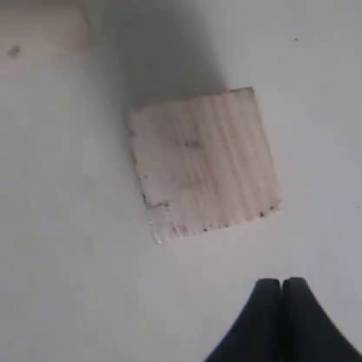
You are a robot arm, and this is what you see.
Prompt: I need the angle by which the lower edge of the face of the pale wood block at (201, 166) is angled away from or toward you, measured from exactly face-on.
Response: Toward by 8°.

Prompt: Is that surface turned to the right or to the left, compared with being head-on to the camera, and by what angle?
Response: 0°.

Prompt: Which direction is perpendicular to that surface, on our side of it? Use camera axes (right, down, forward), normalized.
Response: (-0.05, -0.10, -0.99)

